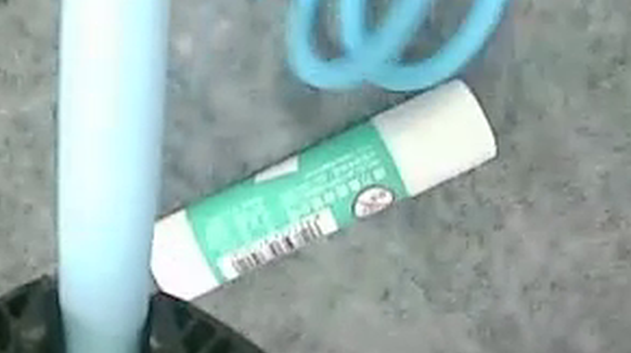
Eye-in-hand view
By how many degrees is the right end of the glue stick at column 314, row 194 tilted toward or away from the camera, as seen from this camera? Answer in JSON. {"direction": "none", "degrees": 0}
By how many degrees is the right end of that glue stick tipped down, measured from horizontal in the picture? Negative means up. -26
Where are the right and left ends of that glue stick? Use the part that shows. column 484, row 111 and column 151, row 273
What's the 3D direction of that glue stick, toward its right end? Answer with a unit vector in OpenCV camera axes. [0.90, -0.44, 0.01]
